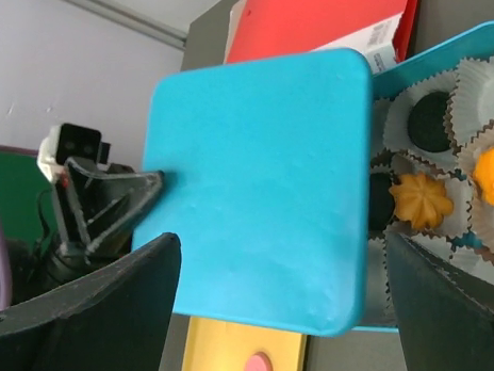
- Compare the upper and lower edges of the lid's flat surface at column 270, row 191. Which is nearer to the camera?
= The lower edge.
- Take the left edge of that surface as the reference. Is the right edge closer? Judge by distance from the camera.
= Yep.
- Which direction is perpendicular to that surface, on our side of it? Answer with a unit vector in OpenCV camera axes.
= x=-0.55, y=-0.17, z=-0.82
